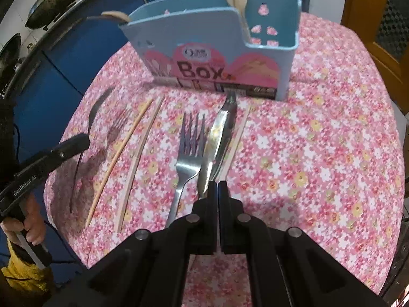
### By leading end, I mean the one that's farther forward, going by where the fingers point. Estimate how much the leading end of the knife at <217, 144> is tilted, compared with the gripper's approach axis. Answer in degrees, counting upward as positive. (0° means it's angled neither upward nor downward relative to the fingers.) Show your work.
Ends: upper <234, 91>; lower <199, 197>
Axis, lower to upper (right, down, forward): (0.31, -0.91, 0.27)
Fingers: (0.06, -0.31, 0.95)
Result: 54

